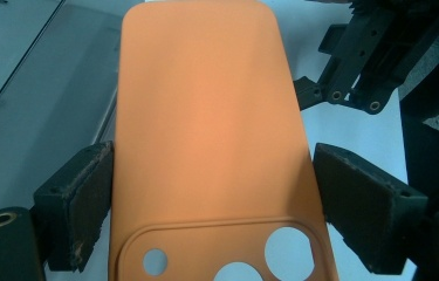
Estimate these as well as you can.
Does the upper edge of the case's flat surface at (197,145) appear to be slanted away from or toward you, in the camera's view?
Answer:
Away.
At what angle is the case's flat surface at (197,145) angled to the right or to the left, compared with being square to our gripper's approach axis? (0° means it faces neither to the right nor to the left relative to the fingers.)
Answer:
2 degrees right.
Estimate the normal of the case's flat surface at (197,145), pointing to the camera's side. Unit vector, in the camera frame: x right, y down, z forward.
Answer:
x=0.13, y=-0.38, z=-0.92
